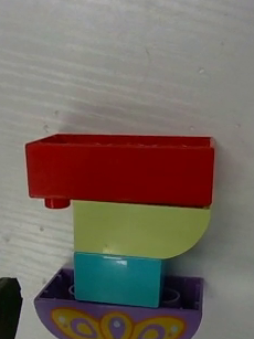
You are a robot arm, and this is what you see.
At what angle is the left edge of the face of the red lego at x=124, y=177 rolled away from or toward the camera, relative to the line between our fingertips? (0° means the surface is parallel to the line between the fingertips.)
Away by 7°.
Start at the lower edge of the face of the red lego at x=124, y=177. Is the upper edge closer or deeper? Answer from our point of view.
Closer.
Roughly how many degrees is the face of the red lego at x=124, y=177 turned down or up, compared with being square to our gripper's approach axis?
Up by 33°.
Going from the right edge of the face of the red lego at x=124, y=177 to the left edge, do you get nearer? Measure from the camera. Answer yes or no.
No.
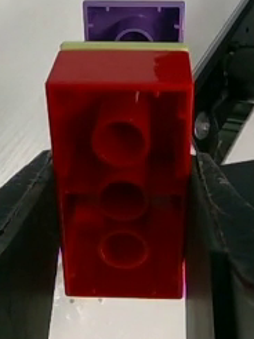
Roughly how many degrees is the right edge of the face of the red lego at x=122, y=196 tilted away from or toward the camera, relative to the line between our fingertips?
Toward by 1°.
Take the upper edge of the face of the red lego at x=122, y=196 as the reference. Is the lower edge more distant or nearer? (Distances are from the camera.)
More distant.
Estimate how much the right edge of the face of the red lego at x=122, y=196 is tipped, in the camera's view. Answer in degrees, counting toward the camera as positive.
3
